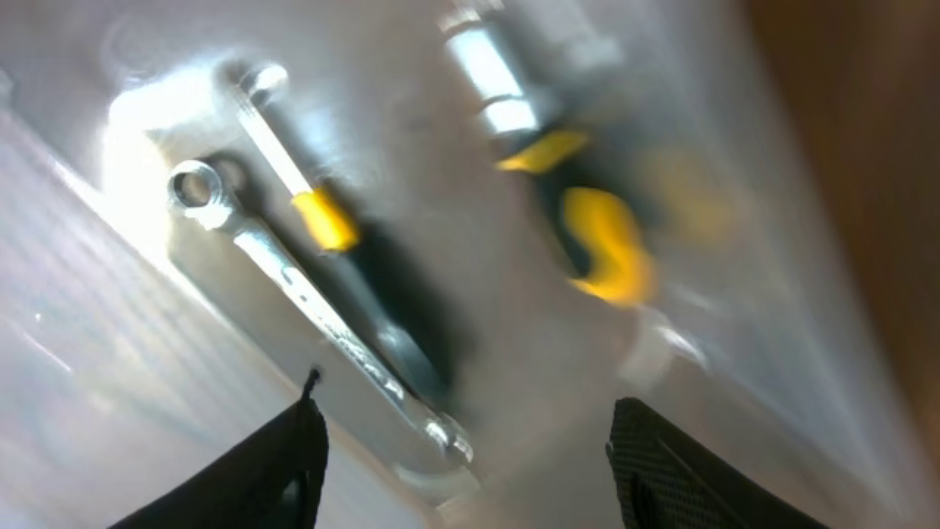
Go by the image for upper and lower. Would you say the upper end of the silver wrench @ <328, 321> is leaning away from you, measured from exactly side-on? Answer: no
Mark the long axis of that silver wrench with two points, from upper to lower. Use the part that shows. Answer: <181, 162> and <465, 466>
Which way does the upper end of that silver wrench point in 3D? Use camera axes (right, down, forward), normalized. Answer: x=-0.56, y=-0.75, z=-0.36
